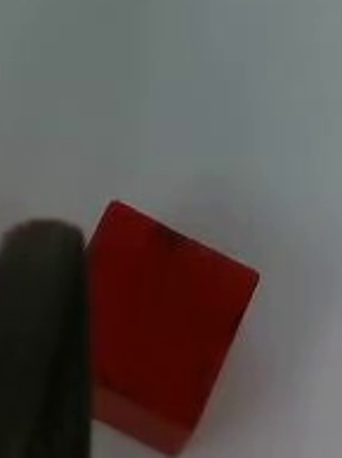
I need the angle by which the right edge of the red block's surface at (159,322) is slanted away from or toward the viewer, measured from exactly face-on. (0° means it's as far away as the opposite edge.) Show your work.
Normal (right, down, forward): (0.09, -0.31, -0.95)
Result: Away by 5°.
